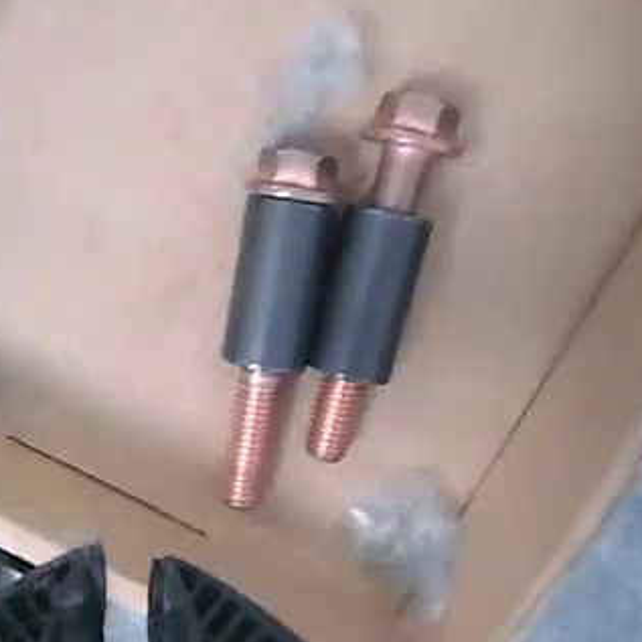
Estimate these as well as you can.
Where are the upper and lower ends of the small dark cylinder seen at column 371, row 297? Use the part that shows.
column 397, row 212 and column 347, row 379
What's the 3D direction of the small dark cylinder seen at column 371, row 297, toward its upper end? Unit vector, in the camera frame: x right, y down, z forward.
x=0.27, y=-0.96, z=-0.03
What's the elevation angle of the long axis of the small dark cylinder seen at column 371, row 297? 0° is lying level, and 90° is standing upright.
1°.
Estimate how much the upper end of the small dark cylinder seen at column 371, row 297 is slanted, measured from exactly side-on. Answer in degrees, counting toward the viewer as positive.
0
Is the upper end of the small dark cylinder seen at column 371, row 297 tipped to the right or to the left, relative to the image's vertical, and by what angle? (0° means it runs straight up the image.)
16° right.
